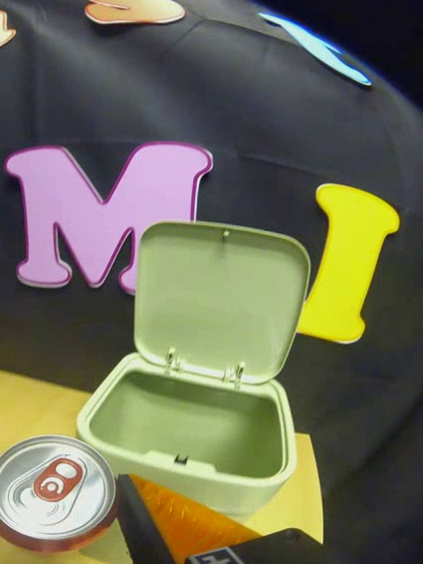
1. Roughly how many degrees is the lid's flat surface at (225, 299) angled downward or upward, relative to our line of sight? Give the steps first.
Normal (right, down, forward): (-0.10, 0.21, -0.97)
Result: 15° down
